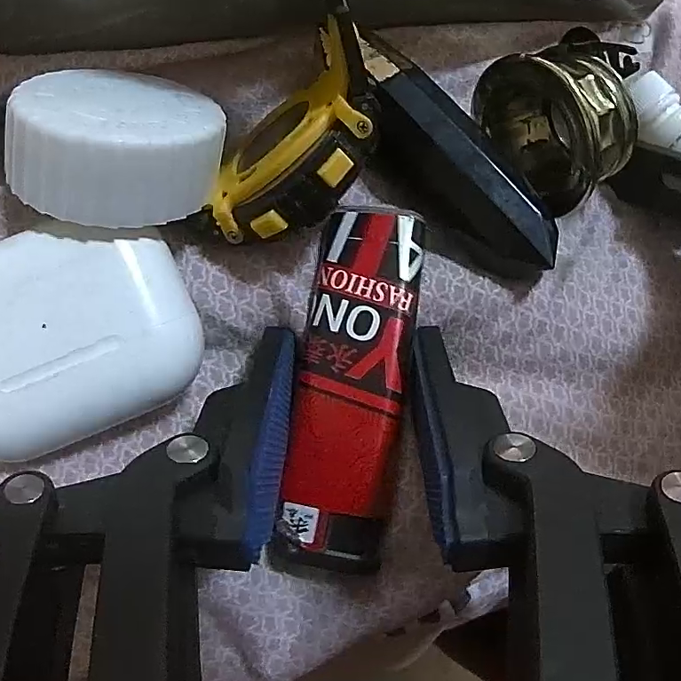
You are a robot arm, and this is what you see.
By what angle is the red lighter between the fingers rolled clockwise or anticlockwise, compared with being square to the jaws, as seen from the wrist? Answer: 9° clockwise
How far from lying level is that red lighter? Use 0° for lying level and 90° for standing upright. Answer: 3°
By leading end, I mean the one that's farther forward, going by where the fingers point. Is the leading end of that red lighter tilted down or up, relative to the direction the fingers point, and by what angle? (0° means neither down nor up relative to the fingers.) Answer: 50° up
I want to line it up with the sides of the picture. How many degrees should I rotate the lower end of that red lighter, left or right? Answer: turn it 8° right
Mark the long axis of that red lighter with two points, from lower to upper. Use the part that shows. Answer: [324, 568] and [373, 206]
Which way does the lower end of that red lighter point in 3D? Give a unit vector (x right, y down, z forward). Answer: (-0.14, 0.98, -0.17)
